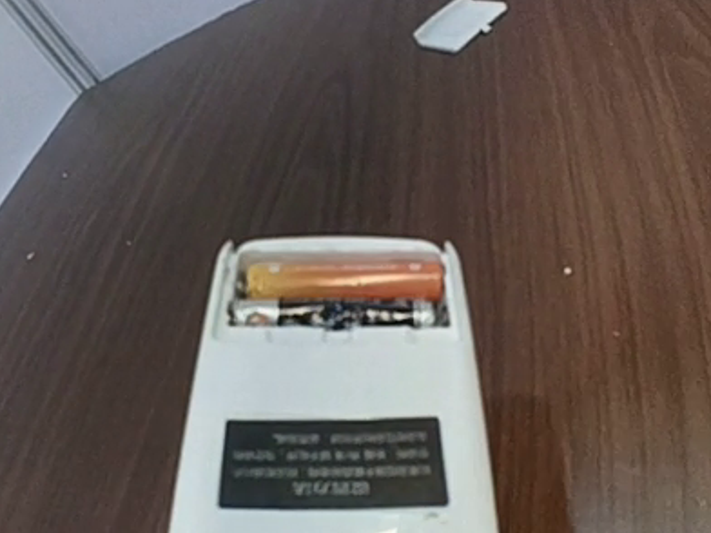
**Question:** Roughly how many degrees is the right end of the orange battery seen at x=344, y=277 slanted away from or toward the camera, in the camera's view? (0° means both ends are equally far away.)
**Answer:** 0°

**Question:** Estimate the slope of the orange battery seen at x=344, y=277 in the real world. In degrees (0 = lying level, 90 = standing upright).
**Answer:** 27°

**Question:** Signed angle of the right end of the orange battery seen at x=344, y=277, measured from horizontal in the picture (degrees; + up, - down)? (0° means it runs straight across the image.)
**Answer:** 0

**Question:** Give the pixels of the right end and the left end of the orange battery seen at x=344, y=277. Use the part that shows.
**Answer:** x=443, y=277 and x=245, y=277

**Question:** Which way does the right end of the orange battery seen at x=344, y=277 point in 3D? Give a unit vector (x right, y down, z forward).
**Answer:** x=1.00, y=0.00, z=0.02

